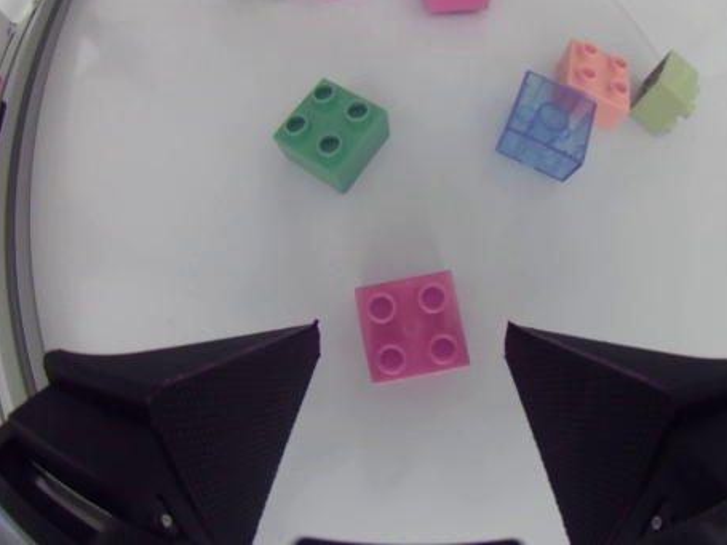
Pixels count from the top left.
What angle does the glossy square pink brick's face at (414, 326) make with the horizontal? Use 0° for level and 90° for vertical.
1°
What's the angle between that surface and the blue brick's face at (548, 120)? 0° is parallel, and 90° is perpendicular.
2°
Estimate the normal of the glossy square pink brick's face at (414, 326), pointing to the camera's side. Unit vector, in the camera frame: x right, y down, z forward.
(-0.12, -0.14, -0.98)
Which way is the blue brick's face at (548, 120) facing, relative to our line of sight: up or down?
up
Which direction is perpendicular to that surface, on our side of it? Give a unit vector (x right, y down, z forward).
(-0.14, -0.10, -0.98)
